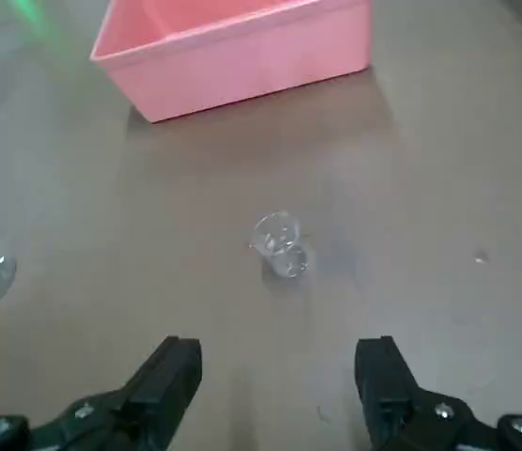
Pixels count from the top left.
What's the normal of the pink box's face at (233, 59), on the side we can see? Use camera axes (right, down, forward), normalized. [0.09, 0.86, -0.50]
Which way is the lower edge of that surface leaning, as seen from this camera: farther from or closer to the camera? farther
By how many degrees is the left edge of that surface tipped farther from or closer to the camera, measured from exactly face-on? closer by 2°
